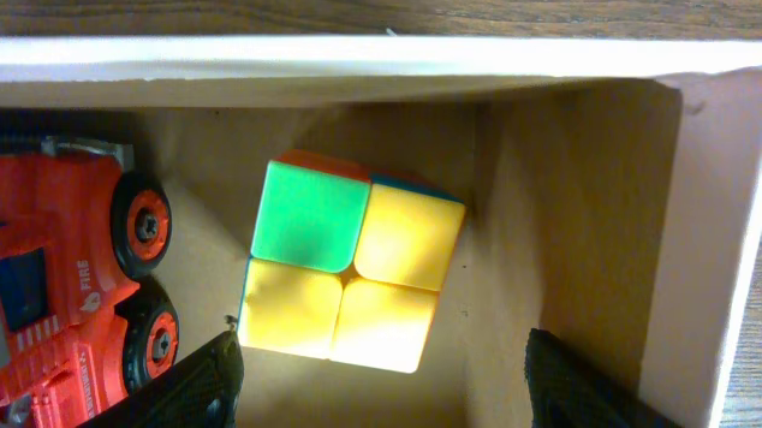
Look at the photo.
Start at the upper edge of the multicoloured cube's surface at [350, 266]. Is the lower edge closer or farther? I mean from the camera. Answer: farther
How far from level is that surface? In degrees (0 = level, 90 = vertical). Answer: 1 degree
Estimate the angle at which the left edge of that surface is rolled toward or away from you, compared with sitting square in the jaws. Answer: toward me by 5 degrees
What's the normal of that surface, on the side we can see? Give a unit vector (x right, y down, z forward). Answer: (0.10, 0.23, -0.97)
